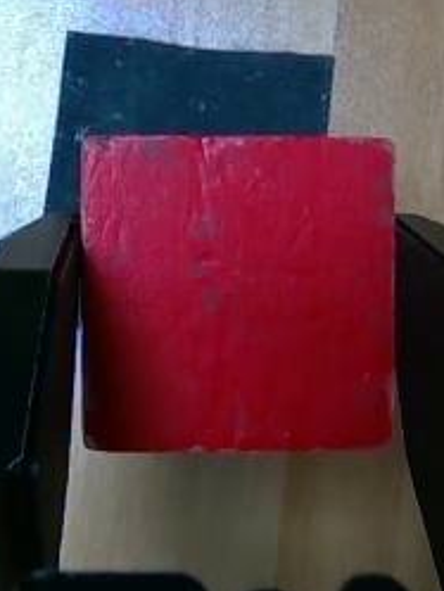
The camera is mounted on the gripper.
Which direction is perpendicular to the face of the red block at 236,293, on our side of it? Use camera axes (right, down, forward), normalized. [0.07, 0.05, -1.00]
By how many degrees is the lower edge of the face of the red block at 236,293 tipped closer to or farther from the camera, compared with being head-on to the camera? 3 degrees farther
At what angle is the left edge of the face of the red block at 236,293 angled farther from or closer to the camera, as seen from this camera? 5 degrees closer
